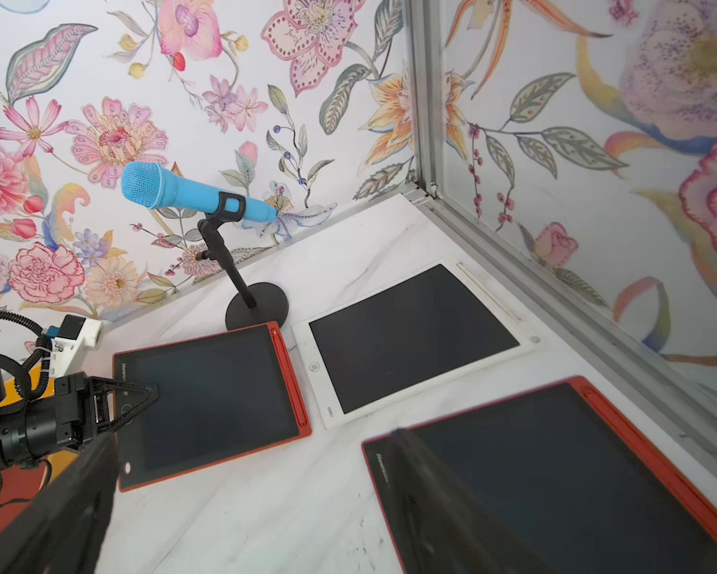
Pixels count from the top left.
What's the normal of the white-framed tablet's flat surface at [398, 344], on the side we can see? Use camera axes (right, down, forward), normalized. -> x=-0.17, y=-0.66, z=-0.73
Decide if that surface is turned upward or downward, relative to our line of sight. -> upward
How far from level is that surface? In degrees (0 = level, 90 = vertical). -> 0 degrees
